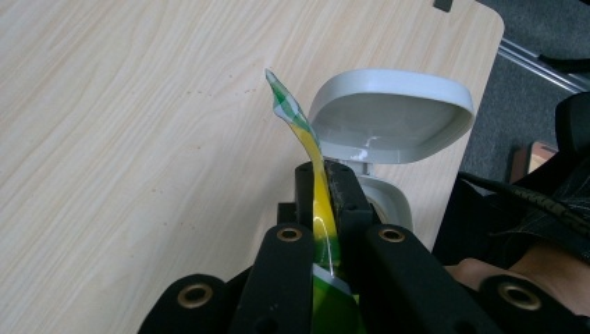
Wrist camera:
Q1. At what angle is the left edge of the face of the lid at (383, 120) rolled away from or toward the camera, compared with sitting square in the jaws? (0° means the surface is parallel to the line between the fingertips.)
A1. 3° away.

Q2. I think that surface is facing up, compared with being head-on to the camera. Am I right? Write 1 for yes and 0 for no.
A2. 0

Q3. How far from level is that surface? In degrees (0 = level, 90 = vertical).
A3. 87°.

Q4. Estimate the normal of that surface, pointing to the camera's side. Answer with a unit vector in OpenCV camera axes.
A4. x=-0.06, y=0.95, z=-0.32

